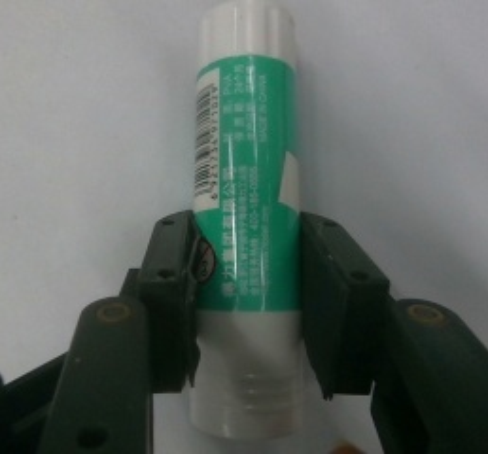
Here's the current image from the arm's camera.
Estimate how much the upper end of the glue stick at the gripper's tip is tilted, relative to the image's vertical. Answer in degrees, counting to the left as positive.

1

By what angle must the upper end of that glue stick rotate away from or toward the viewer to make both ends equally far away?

turn it toward the viewer by 4 degrees

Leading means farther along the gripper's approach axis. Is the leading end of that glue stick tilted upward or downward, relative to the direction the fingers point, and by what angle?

upward by 70 degrees

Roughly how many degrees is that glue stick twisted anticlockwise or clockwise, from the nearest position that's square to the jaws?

anticlockwise by 1 degree

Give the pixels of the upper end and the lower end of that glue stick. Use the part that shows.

[244, 0] and [248, 439]

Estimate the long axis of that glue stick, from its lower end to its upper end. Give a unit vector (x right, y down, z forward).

x=-0.01, y=-1.00, z=0.05

